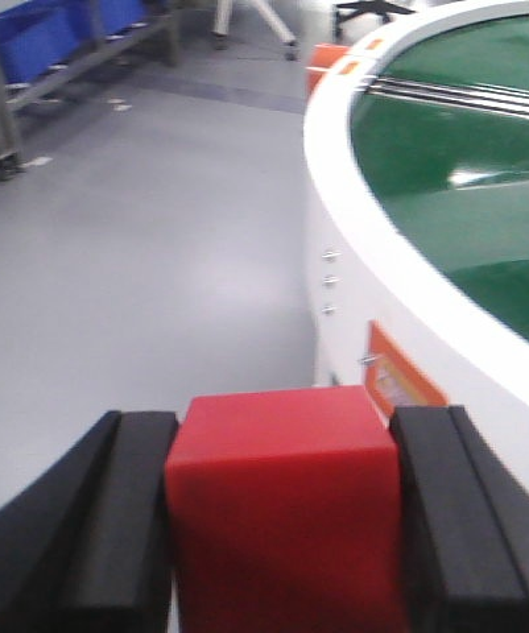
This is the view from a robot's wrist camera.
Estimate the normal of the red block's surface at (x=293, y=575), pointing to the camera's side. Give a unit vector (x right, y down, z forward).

x=-0.06, y=0.25, z=-0.97

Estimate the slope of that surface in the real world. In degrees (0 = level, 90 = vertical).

64 degrees.

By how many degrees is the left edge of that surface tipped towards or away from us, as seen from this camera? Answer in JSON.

{"direction": "away", "degrees": 1}

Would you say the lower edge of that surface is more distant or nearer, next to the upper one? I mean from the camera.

More distant.

